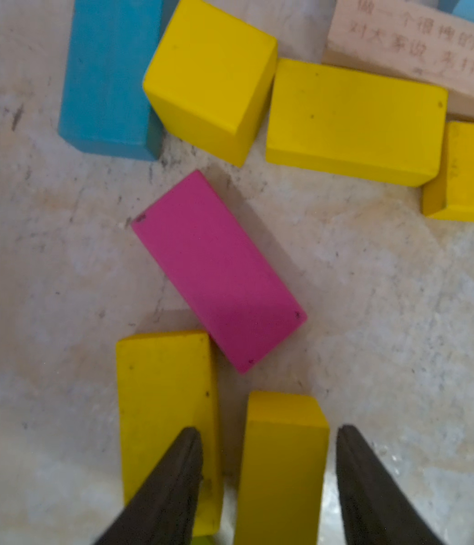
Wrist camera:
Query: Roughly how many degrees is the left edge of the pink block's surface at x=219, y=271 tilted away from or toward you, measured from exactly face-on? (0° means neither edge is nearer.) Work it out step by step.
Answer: Normal (right, down, forward): (-0.05, -0.01, -1.00)
Result: 6° away from me
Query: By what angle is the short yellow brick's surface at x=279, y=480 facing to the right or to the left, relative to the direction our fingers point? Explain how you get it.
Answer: Normal (right, down, forward): (-0.08, -0.03, -1.00)
Fingers: (0.09, -0.46, 0.88)
Result: 1° to the right
